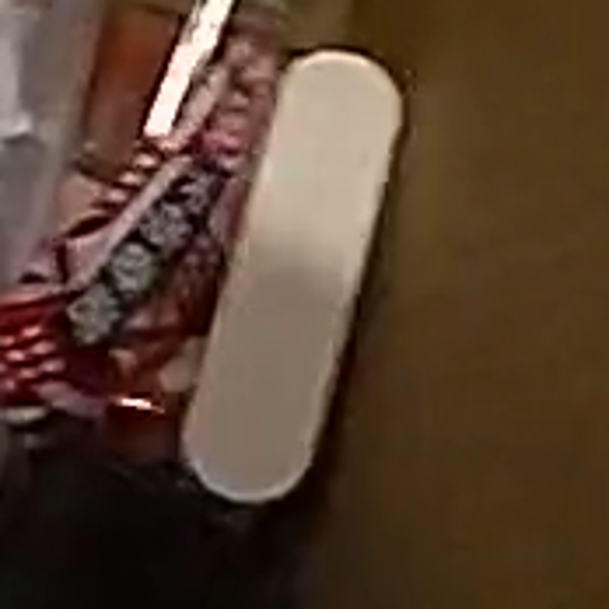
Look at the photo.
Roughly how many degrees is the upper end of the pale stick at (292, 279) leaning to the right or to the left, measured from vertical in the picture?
15° right

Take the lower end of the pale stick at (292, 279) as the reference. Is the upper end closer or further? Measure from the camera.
further

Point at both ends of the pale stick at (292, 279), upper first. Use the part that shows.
(349, 53) and (233, 503)

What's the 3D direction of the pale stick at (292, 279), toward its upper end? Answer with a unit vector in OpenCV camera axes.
x=0.23, y=-0.93, z=0.28

